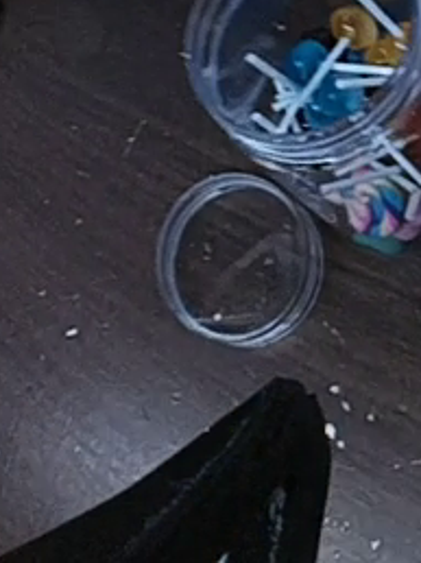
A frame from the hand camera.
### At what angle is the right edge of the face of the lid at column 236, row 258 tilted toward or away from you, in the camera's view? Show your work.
Normal (right, down, forward): x=-0.45, y=-0.18, z=-0.88
Result: toward by 25 degrees

